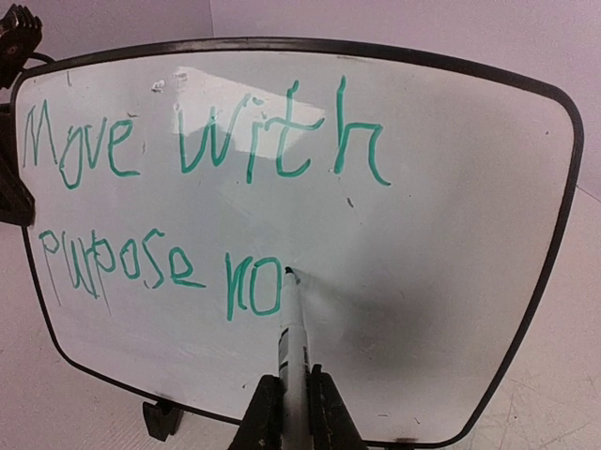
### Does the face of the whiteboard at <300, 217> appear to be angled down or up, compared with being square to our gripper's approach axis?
up

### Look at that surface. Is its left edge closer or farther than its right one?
farther

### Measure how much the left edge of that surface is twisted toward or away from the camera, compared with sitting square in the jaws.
10 degrees away from the camera

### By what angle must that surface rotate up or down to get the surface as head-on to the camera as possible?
turn it 17 degrees up

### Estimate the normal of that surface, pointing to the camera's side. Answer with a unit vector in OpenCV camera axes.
x=-0.14, y=0.31, z=-0.94

